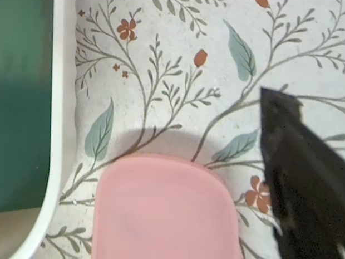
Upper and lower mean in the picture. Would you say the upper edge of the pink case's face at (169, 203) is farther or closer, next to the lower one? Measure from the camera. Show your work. Normal (right, down, forward): (0.05, 0.22, -0.98)
Result: Closer.
